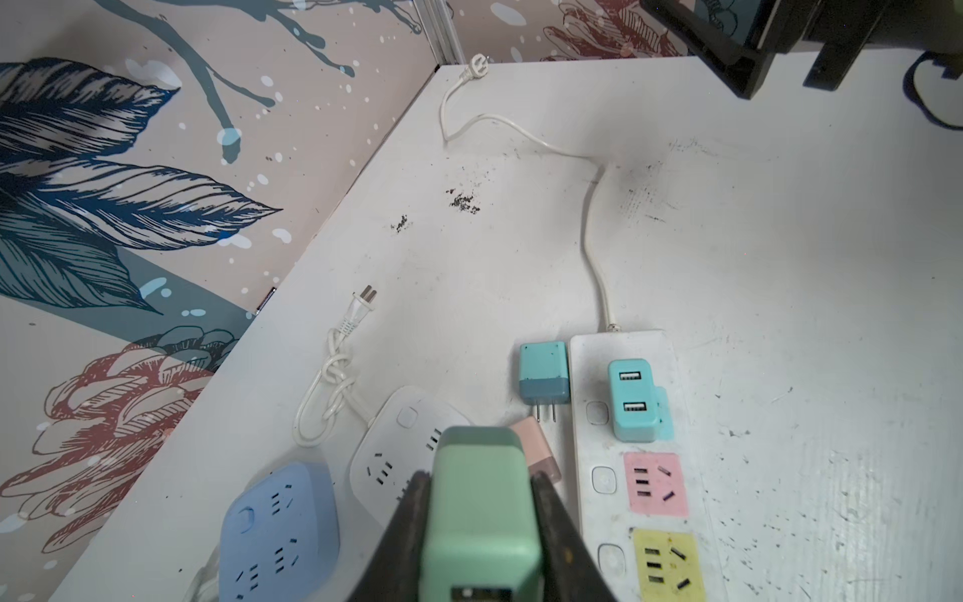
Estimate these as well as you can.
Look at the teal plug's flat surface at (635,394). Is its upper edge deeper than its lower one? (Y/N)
Y
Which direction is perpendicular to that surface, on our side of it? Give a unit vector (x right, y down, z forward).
[-0.33, -0.49, -0.81]
